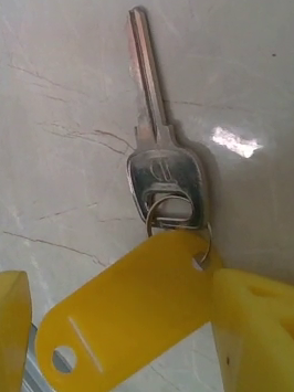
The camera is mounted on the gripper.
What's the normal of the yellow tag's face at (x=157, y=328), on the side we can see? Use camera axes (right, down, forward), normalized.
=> (0.09, -0.19, -0.98)
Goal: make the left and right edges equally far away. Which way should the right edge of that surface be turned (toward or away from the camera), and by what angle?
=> turn it 6° toward the camera
